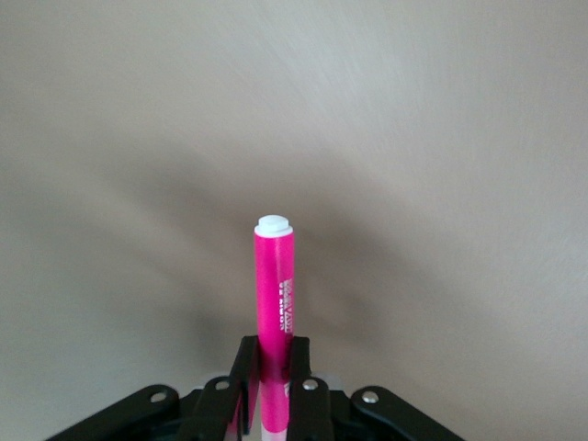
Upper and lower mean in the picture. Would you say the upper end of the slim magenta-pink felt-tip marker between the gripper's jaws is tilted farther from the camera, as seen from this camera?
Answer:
no
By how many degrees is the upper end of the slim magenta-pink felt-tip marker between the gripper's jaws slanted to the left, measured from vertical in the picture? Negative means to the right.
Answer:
-1
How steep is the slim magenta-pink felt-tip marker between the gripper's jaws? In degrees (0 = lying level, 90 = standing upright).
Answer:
0°
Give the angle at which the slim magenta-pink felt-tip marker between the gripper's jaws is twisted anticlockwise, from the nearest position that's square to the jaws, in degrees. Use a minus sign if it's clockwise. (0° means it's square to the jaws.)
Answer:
-3
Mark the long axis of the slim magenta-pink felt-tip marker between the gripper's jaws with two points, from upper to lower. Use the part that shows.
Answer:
276,215 and 273,440
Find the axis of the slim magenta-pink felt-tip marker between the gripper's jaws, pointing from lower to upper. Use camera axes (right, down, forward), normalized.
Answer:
(0.02, -0.97, -0.25)
